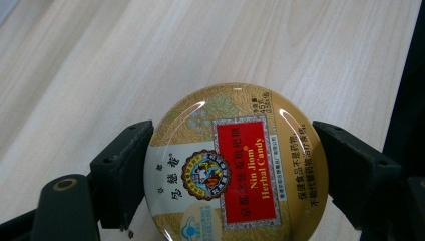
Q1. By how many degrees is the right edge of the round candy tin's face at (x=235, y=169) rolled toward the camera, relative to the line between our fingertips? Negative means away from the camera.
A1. -1

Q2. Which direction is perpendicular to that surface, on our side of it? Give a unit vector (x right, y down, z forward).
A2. x=0.01, y=-0.16, z=-0.99

